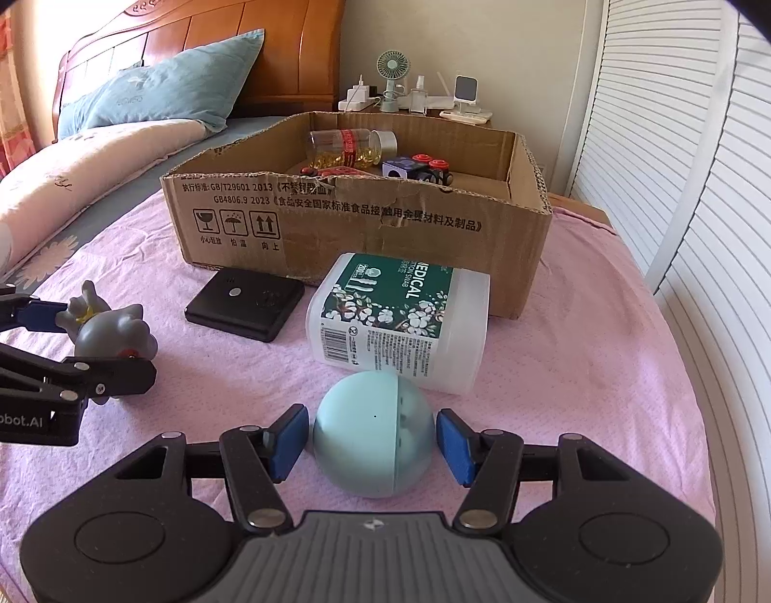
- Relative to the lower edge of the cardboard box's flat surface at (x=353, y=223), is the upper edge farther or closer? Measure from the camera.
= closer
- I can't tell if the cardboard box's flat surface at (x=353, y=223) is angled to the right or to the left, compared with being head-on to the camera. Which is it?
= left
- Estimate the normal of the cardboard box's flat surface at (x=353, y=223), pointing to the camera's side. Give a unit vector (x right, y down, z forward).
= x=-0.25, y=0.60, z=-0.76
